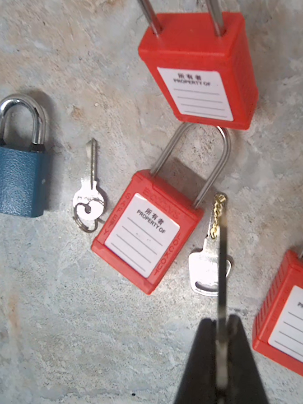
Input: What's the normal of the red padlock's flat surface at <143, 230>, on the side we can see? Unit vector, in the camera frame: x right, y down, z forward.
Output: x=-0.34, y=0.15, z=-0.93
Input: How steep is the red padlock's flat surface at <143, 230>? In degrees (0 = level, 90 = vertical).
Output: 3 degrees.
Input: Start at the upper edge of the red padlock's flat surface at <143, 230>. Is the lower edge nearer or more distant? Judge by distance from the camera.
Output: More distant.
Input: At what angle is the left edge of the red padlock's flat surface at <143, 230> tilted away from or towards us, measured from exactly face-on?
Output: Away by 22 degrees.
